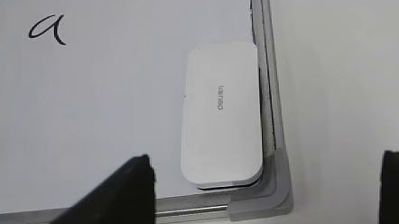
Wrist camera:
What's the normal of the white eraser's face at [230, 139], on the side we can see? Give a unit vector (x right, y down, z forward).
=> [-0.22, -0.57, -0.79]
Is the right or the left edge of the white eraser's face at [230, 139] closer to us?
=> The right edge
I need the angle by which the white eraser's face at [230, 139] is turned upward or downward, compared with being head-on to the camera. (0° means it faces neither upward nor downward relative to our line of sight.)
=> Upward by 32 degrees
